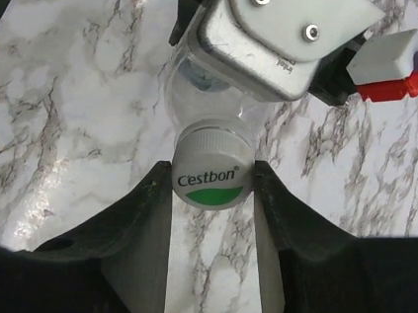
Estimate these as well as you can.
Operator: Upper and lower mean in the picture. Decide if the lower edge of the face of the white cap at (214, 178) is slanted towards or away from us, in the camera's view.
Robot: away
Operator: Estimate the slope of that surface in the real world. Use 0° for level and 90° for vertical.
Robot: 34°
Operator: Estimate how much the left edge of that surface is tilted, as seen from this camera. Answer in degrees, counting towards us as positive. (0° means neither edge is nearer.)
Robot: 2
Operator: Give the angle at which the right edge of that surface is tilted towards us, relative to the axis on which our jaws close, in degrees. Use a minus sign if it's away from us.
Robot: -3
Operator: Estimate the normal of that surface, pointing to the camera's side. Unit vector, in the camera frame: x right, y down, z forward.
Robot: x=0.02, y=0.58, z=-0.81
